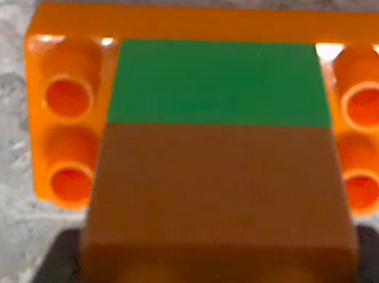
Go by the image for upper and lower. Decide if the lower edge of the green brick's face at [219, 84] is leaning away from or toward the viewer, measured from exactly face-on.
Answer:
Toward the viewer
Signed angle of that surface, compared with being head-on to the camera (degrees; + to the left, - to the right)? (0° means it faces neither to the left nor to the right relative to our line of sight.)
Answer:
-3
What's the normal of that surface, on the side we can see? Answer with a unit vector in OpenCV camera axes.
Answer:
[0.01, -0.76, -0.64]
